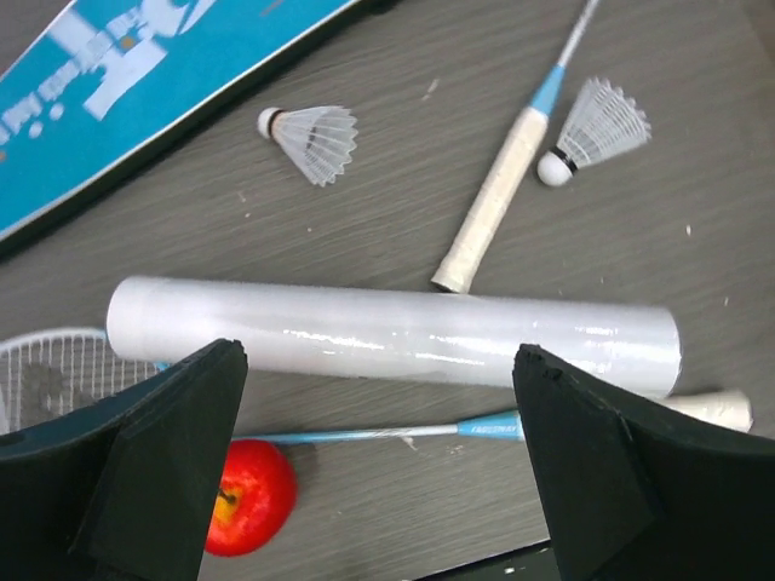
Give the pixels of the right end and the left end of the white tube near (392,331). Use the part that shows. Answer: (681,345) and (107,316)
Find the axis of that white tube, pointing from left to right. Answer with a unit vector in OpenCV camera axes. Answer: [1.00, 0.04, -0.07]
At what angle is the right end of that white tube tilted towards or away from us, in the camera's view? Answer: 4 degrees towards
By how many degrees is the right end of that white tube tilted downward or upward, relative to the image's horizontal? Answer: 3 degrees down
